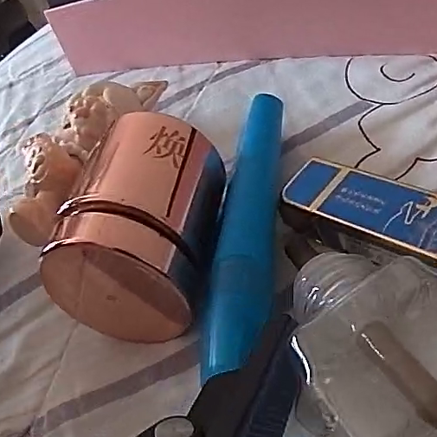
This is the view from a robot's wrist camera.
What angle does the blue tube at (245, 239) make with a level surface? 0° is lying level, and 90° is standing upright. 3 degrees
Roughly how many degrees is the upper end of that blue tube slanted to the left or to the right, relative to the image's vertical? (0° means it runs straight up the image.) right by 9 degrees
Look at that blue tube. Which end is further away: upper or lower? upper
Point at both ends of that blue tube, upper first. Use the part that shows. (272, 95) and (226, 385)
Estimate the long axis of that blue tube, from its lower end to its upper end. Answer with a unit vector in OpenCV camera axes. x=0.16, y=-0.71, z=0.69
